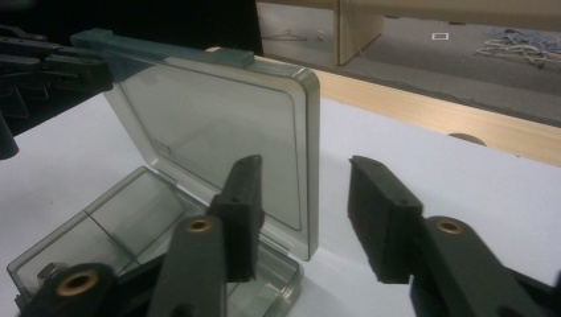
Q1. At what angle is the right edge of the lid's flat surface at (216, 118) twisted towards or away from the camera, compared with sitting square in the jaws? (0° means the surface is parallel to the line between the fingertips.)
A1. Towards the camera by 36 deg.

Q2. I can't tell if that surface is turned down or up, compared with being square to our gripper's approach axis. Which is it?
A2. Down.

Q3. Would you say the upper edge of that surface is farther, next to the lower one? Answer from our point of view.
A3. No.

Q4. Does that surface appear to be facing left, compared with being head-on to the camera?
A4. Yes.

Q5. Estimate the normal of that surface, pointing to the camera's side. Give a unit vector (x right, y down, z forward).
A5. [-0.59, 0.57, -0.57]

